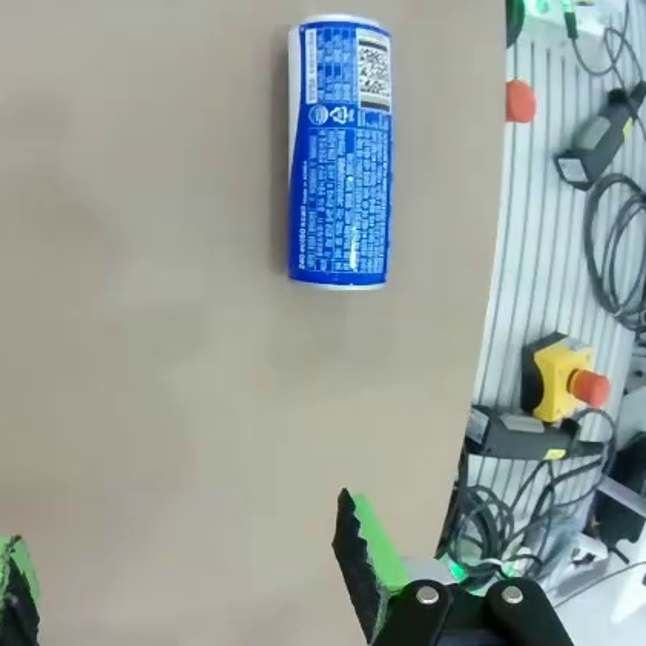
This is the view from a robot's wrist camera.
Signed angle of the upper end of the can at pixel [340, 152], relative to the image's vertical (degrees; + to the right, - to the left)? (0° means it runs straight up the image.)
1
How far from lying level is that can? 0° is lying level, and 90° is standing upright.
1 degree
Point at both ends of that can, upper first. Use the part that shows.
[339, 15] and [336, 289]
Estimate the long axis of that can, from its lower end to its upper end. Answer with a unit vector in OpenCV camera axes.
[0.06, -0.98, -0.21]
